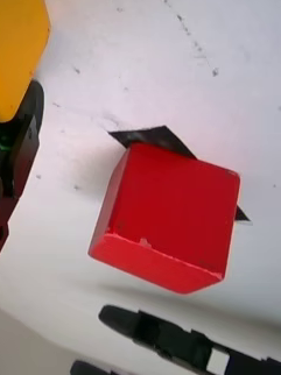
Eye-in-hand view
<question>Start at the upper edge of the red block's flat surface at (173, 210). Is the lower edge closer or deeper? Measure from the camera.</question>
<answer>Closer</answer>
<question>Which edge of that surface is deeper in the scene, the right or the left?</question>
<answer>Right</answer>
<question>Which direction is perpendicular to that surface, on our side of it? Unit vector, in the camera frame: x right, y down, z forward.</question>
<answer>x=0.26, y=-0.35, z=-0.90</answer>
